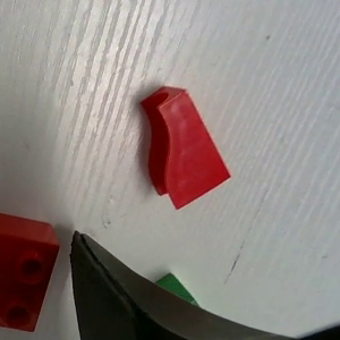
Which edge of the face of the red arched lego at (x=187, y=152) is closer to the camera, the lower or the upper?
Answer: the upper edge
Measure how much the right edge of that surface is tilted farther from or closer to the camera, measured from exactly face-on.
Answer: farther from the camera by 25 deg
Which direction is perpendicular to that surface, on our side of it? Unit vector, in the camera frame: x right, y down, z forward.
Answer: (0.37, 0.25, -0.89)
